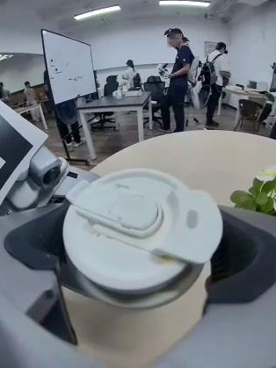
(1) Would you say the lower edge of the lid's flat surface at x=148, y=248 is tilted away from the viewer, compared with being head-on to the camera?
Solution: No
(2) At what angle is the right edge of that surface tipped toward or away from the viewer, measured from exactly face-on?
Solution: 0°
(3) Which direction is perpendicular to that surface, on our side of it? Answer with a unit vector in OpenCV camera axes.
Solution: [-0.07, -0.57, -0.82]
